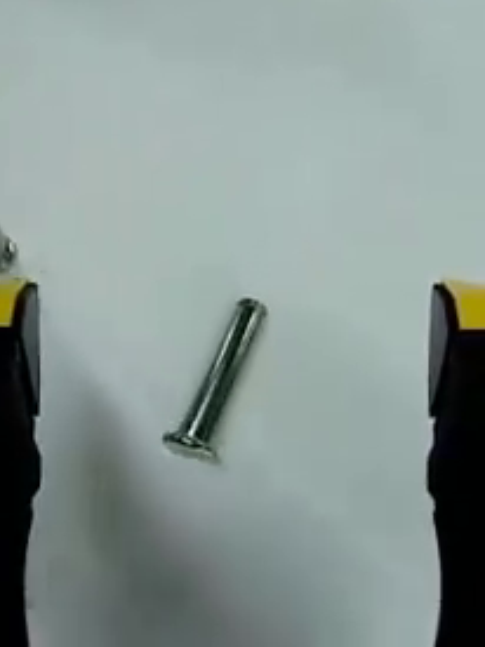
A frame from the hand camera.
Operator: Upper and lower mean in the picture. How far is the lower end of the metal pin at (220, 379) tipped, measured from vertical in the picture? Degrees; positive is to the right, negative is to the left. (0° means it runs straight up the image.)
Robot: -25
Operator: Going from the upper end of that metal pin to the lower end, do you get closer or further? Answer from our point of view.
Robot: closer
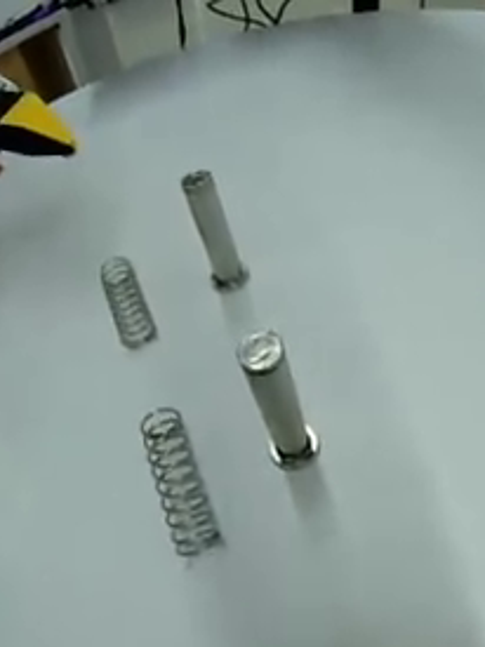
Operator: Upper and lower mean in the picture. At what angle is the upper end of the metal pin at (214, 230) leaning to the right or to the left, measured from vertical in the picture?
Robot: to the left by 19 degrees
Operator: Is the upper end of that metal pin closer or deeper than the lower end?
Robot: closer
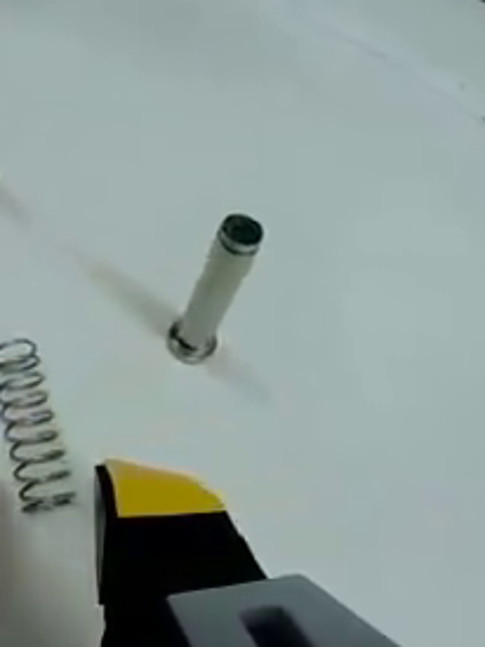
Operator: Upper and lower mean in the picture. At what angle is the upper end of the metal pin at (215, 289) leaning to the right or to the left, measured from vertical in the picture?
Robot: to the right by 24 degrees
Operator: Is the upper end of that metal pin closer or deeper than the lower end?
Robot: closer
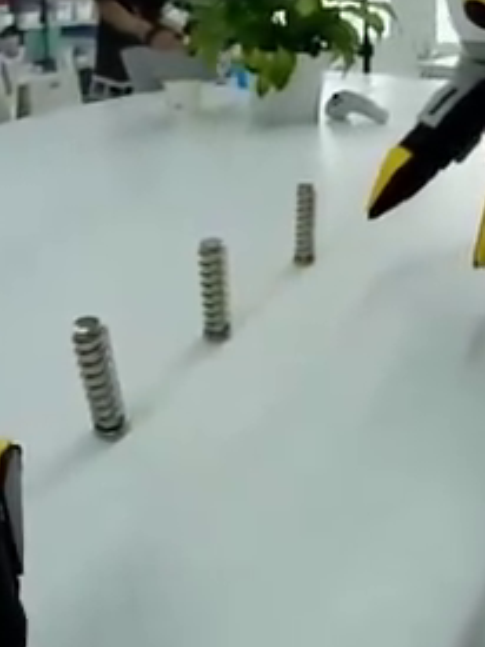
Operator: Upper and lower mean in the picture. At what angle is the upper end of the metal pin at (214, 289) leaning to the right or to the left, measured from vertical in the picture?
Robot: to the left by 3 degrees
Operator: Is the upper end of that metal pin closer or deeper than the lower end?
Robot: closer
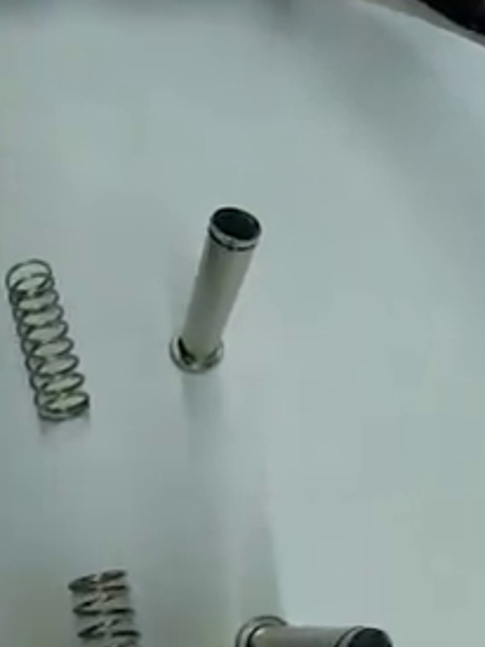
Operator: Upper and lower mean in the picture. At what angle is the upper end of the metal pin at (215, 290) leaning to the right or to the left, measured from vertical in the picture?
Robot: to the right by 17 degrees
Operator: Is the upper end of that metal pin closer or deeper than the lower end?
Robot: closer
